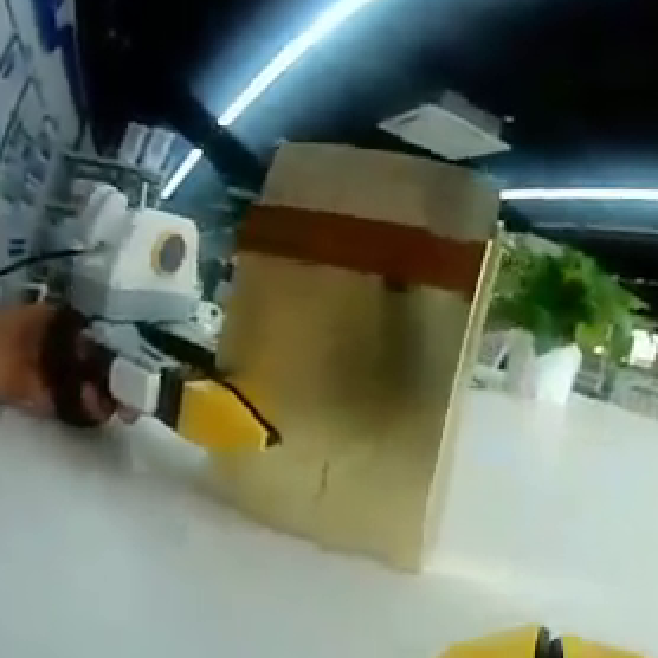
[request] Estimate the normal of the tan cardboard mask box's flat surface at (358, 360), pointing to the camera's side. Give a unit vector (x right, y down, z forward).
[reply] [-0.41, -0.01, -0.91]
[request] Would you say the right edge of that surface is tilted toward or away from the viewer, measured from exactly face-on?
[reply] toward
